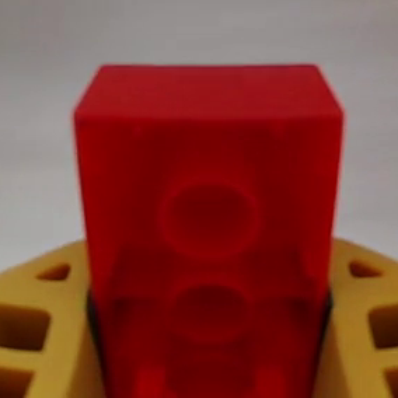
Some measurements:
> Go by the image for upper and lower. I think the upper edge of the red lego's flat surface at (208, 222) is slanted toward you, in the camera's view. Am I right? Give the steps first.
Normal (right, down, forward): (0.04, 0.52, -0.85)
Result: yes
